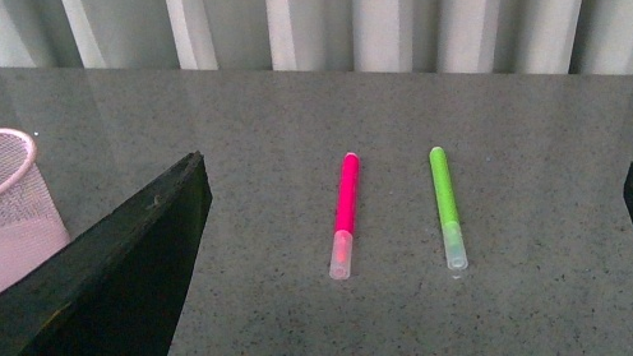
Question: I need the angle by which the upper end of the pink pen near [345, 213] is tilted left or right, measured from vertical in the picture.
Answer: Right by 6°

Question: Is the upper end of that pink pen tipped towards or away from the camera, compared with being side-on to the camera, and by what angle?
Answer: Away by 43°

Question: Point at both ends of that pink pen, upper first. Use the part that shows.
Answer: [352, 152] and [338, 279]

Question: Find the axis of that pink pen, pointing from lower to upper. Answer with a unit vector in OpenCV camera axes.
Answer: (0.12, -0.69, 0.72)

